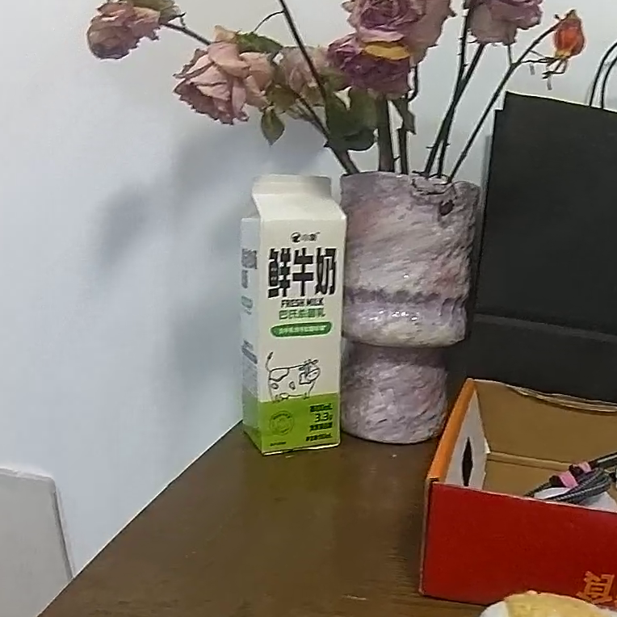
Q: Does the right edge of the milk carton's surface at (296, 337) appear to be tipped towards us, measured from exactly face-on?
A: No
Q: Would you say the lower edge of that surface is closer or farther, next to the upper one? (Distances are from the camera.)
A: Farther
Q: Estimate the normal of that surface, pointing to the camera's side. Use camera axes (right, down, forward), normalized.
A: (0.31, 0.14, -0.94)
